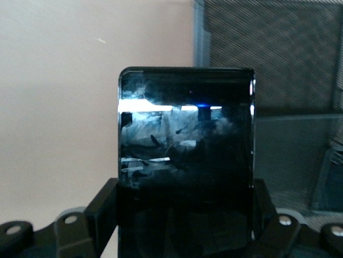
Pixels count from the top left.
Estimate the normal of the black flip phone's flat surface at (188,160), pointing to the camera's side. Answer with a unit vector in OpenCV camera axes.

x=-0.10, y=0.14, z=-0.98

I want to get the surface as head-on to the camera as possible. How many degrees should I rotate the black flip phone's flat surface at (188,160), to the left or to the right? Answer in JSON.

{"turn": "right", "degrees": 2}

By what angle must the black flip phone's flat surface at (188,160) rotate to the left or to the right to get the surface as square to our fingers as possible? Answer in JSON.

{"turn": "left", "degrees": 1}

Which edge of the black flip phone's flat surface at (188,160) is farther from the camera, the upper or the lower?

lower

